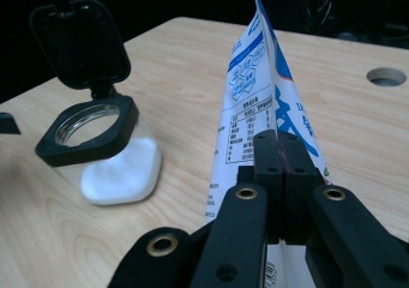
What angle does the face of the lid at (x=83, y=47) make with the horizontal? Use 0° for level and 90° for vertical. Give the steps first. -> Normal (right, down, forward): [-0.04, 0.60, -0.80]
Up: [-0.27, -0.71, -0.65]
Result: 84 deg
